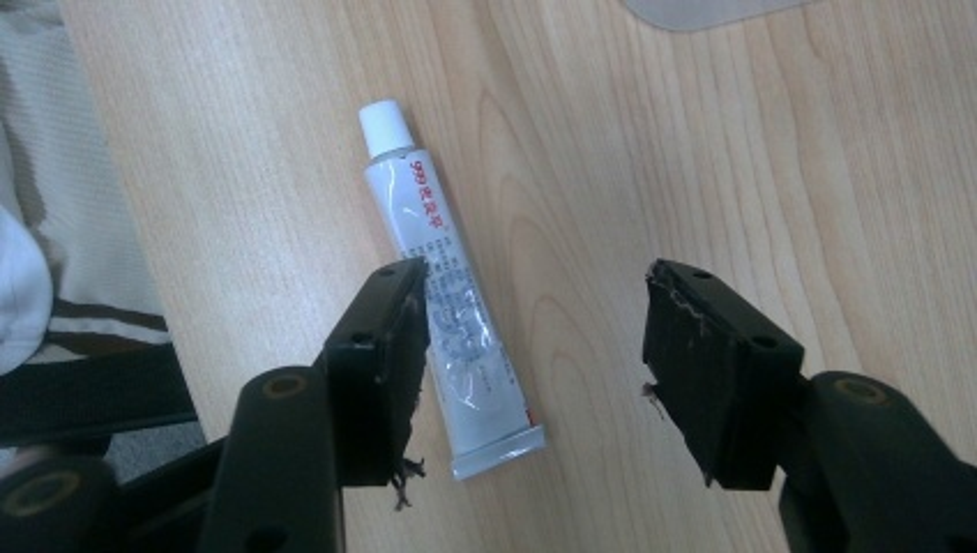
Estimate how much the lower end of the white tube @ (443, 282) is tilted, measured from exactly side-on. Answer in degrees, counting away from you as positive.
10
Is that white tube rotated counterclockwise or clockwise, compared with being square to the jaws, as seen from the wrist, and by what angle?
19° CCW
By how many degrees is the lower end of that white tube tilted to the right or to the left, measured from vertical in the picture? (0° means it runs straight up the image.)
20° right
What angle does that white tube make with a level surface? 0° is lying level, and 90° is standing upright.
6°
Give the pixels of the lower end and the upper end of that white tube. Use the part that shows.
(507, 461) and (378, 102)
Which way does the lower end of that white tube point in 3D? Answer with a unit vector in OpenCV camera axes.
[0.32, 0.93, 0.17]
